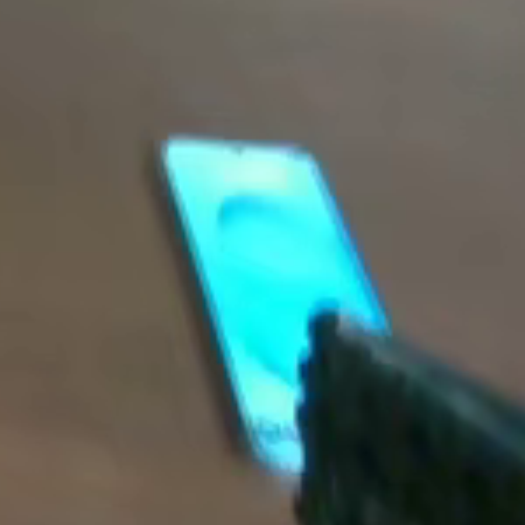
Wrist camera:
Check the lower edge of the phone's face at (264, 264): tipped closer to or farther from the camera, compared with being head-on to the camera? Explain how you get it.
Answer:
Normal (right, down, forward): (0.37, -0.59, -0.72)
Result: Closer
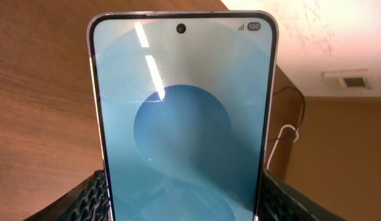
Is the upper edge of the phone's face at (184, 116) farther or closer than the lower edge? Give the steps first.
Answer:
Normal (right, down, forward): (0.00, 0.25, -0.97)
Result: Closer
